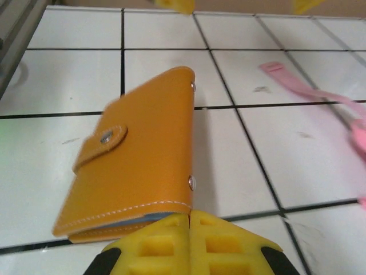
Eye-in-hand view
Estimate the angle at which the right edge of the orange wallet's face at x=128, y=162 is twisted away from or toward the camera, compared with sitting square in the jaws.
Toward the camera by 26 deg.
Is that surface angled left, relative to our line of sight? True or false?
True.
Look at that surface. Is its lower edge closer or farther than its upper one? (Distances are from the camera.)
Closer.
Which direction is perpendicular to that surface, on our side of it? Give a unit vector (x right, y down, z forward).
(-0.46, -0.61, -0.64)
